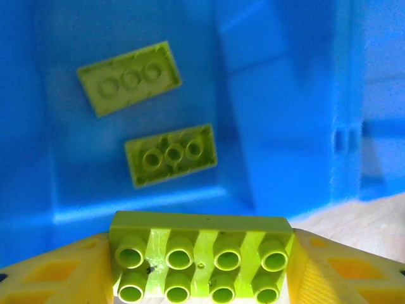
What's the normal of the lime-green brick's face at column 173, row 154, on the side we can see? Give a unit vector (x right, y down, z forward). x=0.37, y=0.05, z=-0.93
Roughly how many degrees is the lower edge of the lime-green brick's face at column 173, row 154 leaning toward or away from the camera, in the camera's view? away by 4°
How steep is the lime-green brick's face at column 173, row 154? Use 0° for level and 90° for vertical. 5°
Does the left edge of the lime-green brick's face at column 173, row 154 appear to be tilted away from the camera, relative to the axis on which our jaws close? no
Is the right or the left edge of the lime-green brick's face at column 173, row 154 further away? right
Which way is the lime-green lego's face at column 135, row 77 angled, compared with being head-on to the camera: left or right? right
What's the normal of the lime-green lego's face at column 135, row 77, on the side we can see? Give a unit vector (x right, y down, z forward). x=0.45, y=0.17, z=-0.88
